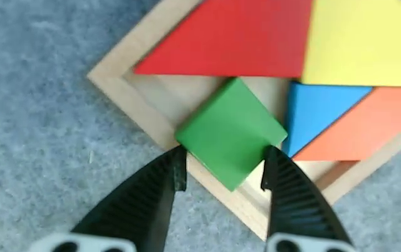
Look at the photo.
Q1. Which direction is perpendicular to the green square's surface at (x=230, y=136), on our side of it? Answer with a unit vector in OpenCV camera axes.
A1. x=0.08, y=0.33, z=-0.94

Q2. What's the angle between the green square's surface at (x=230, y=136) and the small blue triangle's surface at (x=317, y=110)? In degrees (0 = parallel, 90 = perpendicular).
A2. 2 degrees.

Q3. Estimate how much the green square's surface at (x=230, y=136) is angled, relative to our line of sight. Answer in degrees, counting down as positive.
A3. 22

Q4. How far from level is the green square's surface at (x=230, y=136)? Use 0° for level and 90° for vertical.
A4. 2 degrees.

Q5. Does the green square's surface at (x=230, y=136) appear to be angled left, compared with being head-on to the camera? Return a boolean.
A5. False

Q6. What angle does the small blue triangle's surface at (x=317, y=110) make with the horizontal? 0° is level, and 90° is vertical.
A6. 1 degree.

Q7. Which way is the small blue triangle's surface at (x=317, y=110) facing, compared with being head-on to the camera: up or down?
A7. Down.

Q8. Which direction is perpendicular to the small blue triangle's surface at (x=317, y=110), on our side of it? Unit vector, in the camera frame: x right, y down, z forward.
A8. x=0.06, y=0.36, z=-0.93

